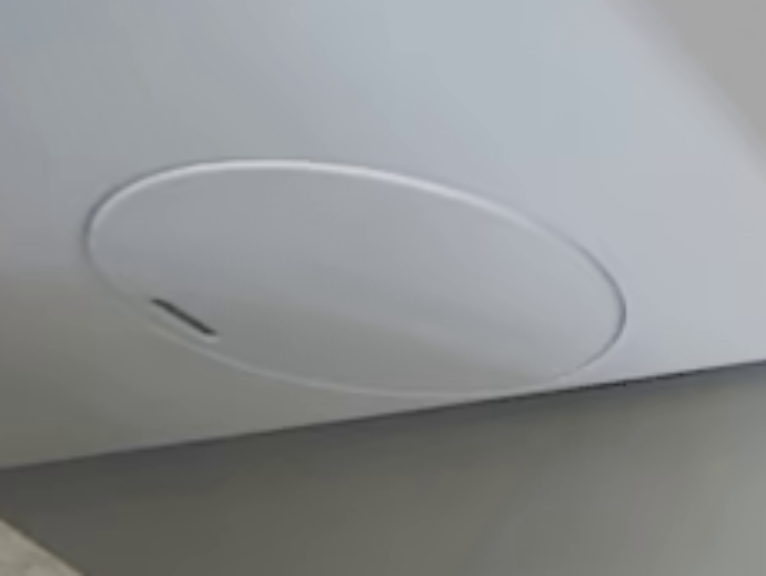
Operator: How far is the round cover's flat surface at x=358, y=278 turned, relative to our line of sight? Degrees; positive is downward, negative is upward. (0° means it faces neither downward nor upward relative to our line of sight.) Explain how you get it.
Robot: Normal (right, down, forward): (-0.22, 0.87, -0.44)
Result: 63
